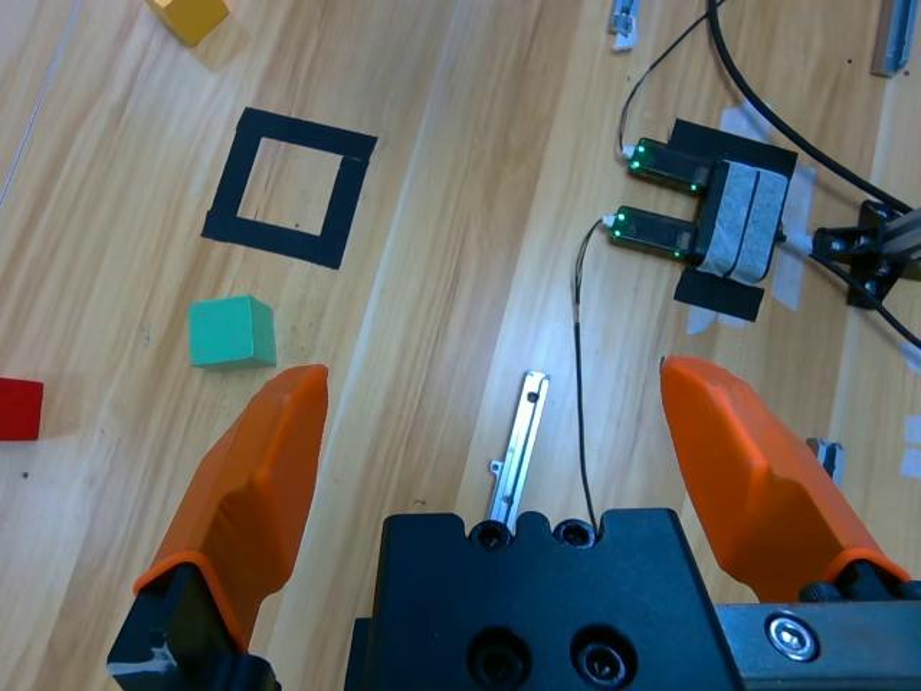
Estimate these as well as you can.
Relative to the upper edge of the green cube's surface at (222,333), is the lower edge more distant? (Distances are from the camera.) nope
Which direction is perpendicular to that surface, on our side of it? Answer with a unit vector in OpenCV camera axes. [-0.03, -0.15, -0.99]
